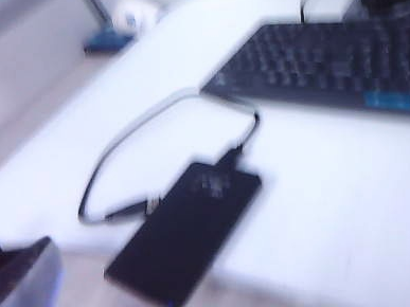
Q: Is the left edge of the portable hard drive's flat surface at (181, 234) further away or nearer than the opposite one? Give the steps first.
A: Normal (right, down, forward): [-0.45, -0.67, -0.59]
Result: Further away
